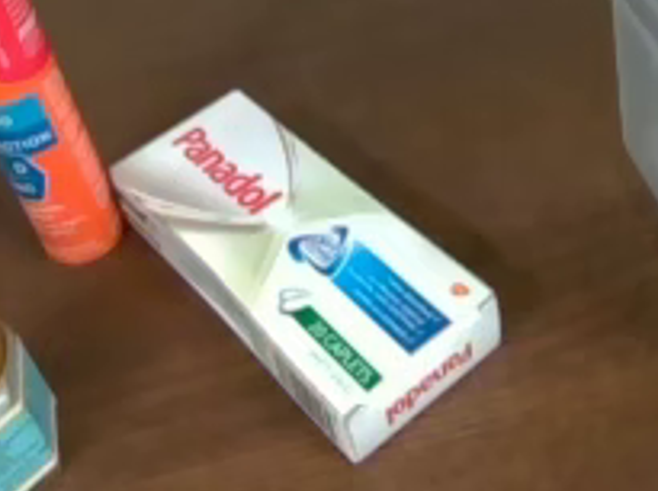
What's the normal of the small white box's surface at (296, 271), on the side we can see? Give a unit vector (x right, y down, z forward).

[-0.16, -0.63, -0.76]

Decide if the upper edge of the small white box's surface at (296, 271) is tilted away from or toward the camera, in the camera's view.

Away from the camera

